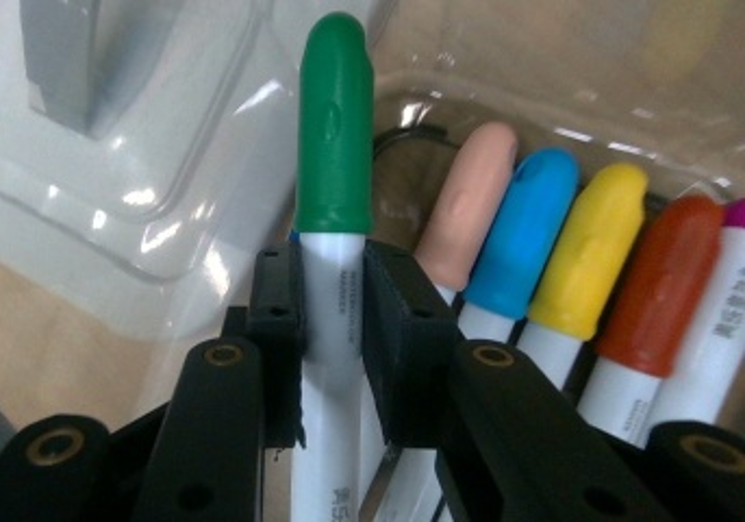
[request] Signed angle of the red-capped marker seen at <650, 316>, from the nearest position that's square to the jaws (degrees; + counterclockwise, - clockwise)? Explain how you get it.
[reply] Ends: upper <699, 195>; lower <604, 429>
Axis, lower to upper (right, down, forward): x=0.33, y=-0.94, z=-0.01
Fingers: x=-0.18, y=-0.31, z=0.93
Result: -19
